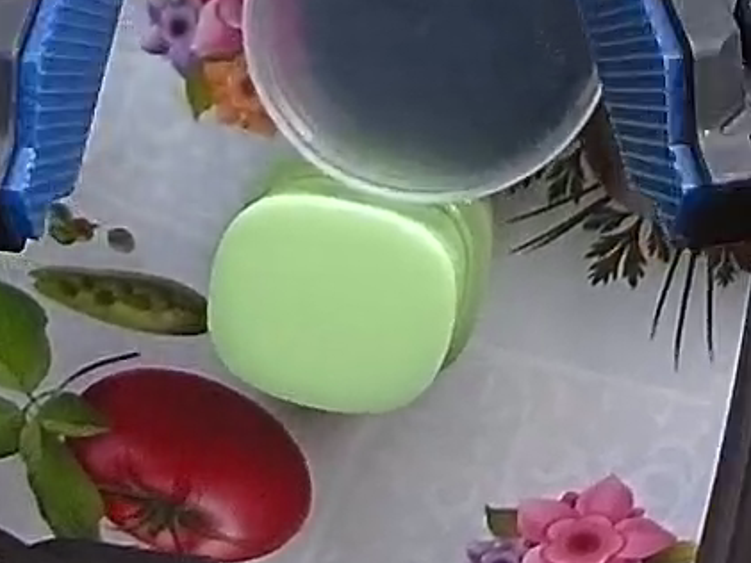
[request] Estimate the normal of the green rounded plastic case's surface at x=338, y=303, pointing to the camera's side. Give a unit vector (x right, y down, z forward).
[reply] [-0.19, 0.33, -0.93]
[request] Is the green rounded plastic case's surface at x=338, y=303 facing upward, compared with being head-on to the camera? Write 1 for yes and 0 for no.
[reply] 0
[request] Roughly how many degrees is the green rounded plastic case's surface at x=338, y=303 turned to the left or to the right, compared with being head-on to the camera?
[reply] 14 degrees to the left
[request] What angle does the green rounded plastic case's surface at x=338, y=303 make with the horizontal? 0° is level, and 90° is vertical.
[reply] 0 degrees
